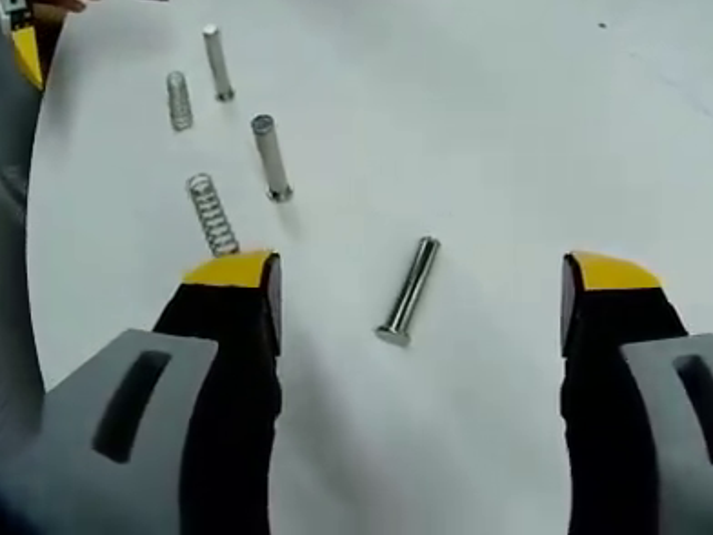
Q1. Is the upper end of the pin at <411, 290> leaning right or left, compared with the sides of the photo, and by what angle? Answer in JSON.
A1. {"direction": "right", "degrees": 21}

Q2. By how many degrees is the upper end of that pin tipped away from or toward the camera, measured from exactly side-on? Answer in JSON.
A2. {"direction": "away", "degrees": 25}

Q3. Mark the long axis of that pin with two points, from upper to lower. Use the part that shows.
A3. <431, 237> and <390, 342>

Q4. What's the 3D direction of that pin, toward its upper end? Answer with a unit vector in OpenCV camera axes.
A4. x=0.40, y=-0.82, z=0.41

